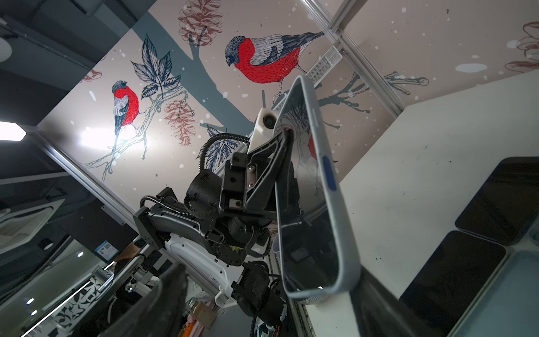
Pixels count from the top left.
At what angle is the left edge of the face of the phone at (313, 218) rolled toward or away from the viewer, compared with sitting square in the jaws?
75 degrees away from the viewer.
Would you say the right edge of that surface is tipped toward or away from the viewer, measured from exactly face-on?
Toward the viewer.
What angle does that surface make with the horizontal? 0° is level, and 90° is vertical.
36 degrees.
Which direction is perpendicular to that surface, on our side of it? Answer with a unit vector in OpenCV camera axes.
(-0.96, -0.13, -0.24)
